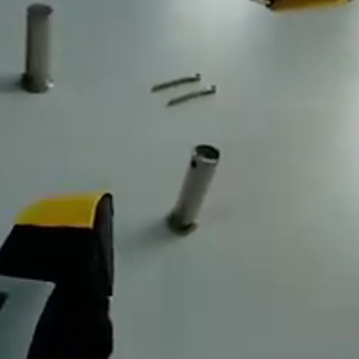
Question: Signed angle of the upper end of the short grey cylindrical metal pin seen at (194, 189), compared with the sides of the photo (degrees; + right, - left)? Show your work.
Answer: Ends: upper (210, 145); lower (177, 232)
Result: 21

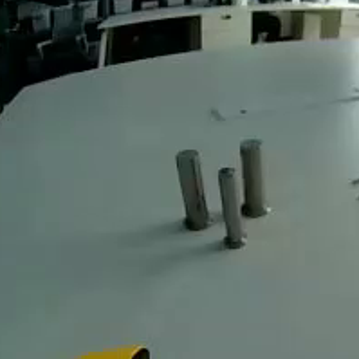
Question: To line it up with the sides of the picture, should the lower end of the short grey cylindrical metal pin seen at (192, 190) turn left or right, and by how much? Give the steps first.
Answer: Ends: lower (200, 229); upper (186, 150)
Result: Turn it left by 10°.

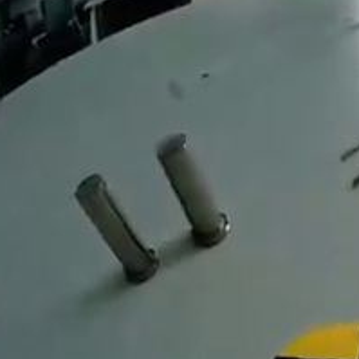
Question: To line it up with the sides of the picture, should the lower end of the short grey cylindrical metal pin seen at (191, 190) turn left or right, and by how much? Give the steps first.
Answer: Ends: lower (219, 242); upper (166, 137)
Result: Turn it left by 27°.

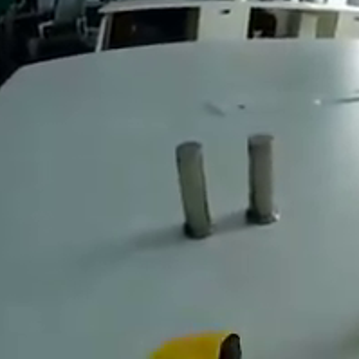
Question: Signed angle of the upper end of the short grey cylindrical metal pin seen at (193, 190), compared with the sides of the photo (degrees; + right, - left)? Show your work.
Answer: Ends: upper (187, 141); lower (201, 237)
Result: -8

